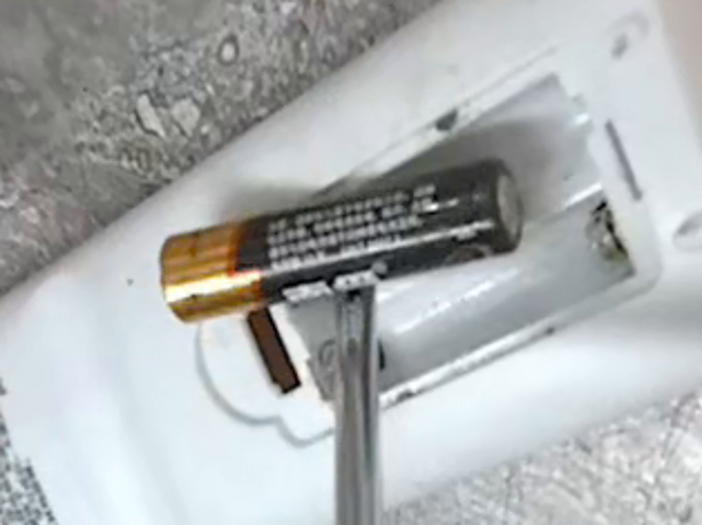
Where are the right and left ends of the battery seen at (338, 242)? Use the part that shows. (517, 201) and (158, 283)
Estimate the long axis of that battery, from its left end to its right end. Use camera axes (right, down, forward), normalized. [0.84, -0.17, -0.52]
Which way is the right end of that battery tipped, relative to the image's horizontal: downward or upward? upward
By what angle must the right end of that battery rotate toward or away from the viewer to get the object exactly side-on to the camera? turn it 32° away from the viewer
